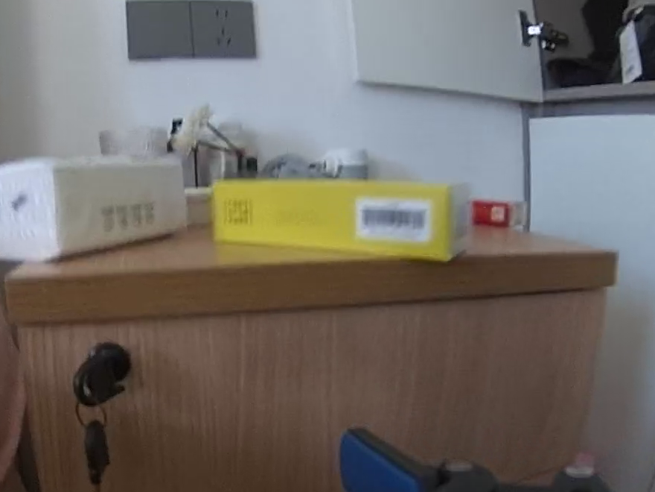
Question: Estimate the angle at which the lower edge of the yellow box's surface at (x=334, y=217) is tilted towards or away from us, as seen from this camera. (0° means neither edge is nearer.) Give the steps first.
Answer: Normal (right, down, forward): (-0.46, 0.09, -0.89)
Result: Away by 3 degrees

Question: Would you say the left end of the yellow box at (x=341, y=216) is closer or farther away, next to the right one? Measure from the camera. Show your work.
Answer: Ends: left (x=212, y=211); right (x=469, y=225)
Axis, right to left (right, down, forward): (-0.89, -0.07, 0.45)
Result: Farther away

